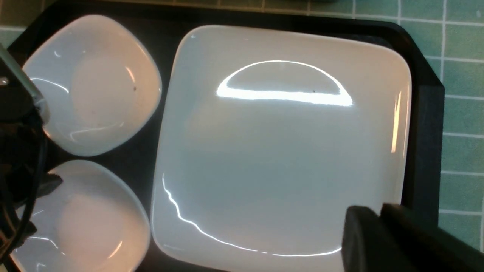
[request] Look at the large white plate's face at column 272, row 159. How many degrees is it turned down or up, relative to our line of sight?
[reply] 0°.
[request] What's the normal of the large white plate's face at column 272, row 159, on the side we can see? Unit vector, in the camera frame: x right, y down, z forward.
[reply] (-0.03, -0.07, -1.00)
